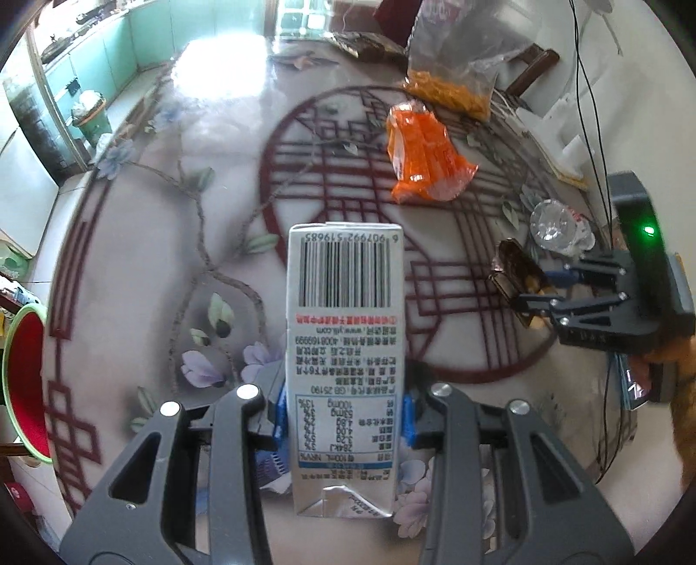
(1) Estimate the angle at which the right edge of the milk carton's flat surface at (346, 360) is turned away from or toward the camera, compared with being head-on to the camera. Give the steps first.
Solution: Normal (right, down, forward): (0.02, -0.04, -1.00)
Result: 1° away from the camera
